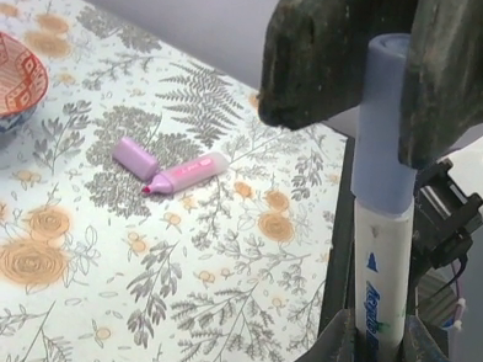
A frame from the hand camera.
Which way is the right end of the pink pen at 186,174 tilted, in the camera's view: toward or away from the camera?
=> Away
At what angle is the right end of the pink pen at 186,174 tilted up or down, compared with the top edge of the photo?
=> 22 deg up
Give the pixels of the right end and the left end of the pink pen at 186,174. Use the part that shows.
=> 226,158 and 143,192
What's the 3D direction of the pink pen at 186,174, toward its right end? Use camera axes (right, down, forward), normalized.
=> x=0.67, y=-0.33, z=0.66
